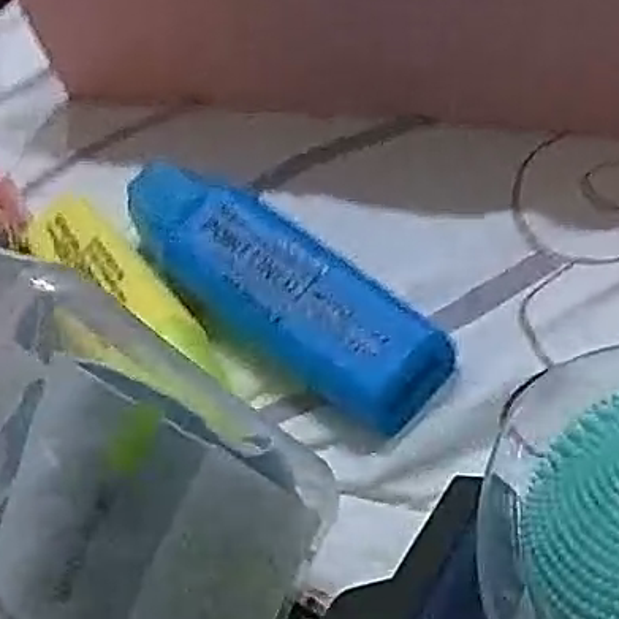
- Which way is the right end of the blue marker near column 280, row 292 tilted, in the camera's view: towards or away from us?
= Towards.
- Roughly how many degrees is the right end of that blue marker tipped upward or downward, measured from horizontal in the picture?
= 38 deg down.
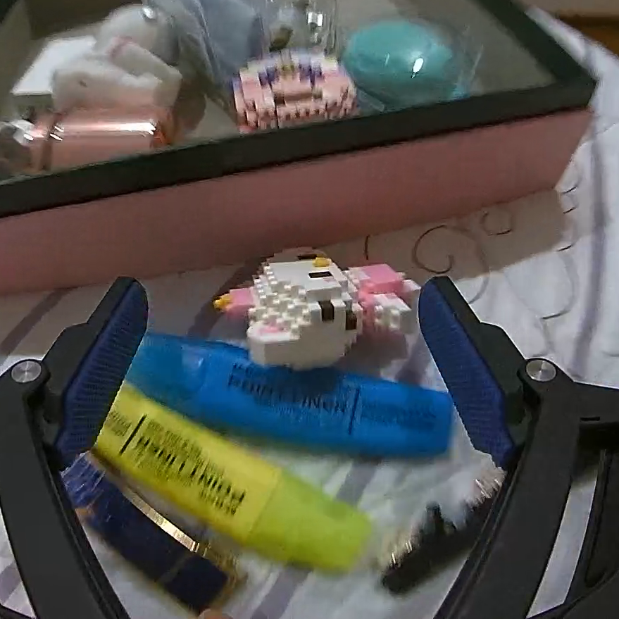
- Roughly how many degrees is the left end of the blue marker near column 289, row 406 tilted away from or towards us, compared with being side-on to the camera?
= 3 deg away.
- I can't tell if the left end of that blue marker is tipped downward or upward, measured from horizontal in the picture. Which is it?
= Up.
